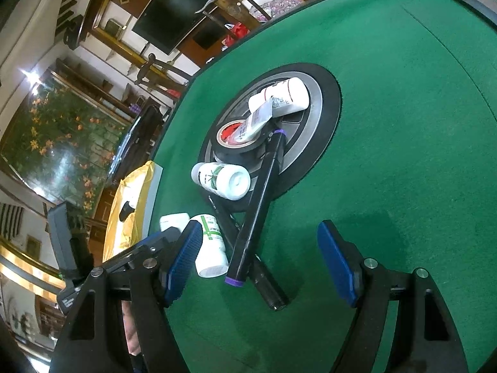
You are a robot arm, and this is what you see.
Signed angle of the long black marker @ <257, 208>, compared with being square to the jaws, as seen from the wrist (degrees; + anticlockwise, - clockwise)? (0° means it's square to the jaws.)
-21
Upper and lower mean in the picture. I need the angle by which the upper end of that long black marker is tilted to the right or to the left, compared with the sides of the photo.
17° right
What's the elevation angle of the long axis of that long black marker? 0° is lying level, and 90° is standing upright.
4°
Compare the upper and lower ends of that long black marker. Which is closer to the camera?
lower
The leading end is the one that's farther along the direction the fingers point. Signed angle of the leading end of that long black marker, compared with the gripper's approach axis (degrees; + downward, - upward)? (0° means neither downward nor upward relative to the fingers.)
-50
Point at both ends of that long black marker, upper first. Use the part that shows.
<281, 129> and <233, 285>
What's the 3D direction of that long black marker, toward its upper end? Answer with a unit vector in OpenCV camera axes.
x=0.30, y=-0.89, z=0.34
